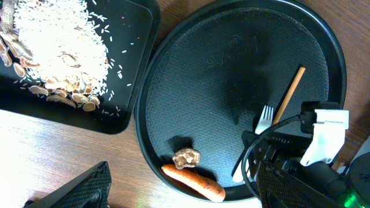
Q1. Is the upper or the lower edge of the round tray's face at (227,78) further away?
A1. the lower edge

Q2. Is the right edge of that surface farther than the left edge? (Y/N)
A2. Y

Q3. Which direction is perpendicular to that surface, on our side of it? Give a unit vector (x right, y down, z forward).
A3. (0.15, 0.32, -0.93)

